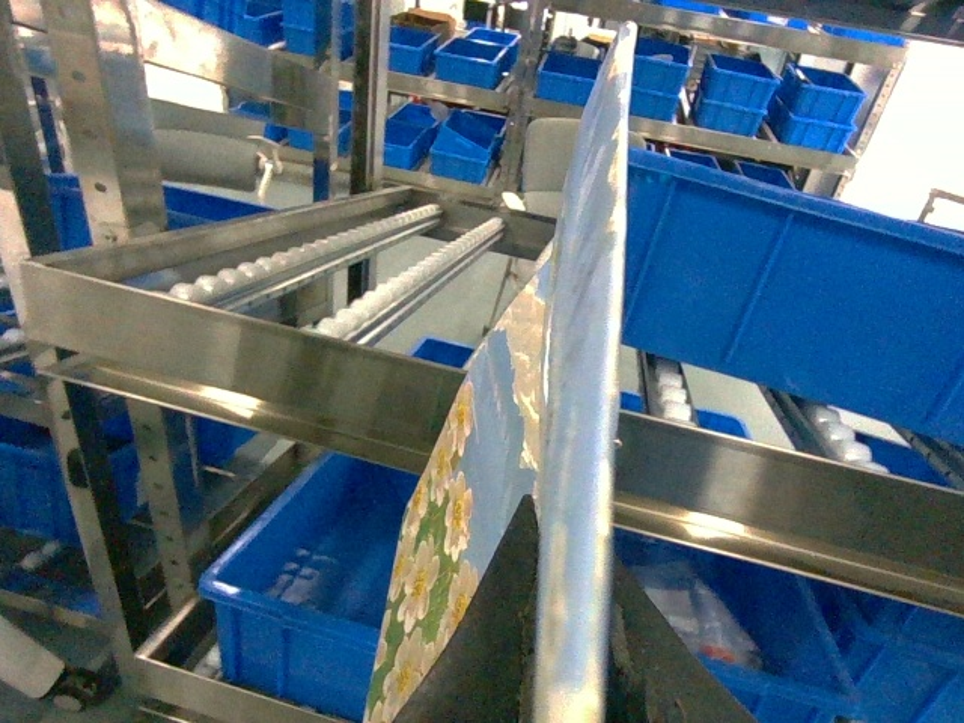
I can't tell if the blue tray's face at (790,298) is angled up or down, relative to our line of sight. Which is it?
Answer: Down.
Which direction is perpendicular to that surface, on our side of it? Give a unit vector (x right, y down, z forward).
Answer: x=-0.21, y=0.43, z=-0.88
